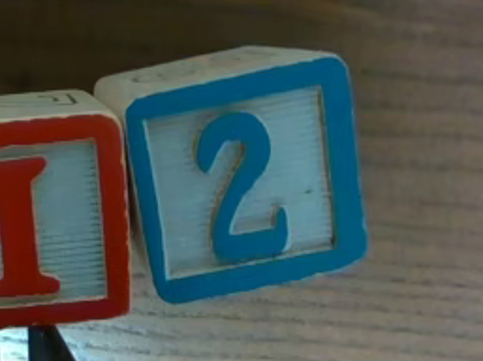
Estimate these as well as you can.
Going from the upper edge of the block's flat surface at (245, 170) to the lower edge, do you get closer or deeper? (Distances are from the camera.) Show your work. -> Normal (right, down, forward): x=0.35, y=0.22, z=-0.91
Result: deeper
